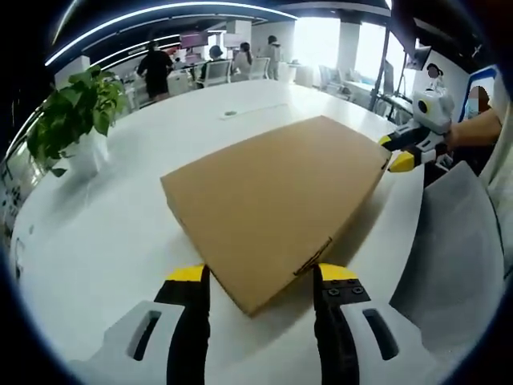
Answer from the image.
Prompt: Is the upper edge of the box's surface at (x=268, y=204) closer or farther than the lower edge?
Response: Farther.

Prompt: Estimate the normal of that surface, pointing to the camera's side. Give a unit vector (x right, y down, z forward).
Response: x=0.01, y=-0.69, z=-0.72

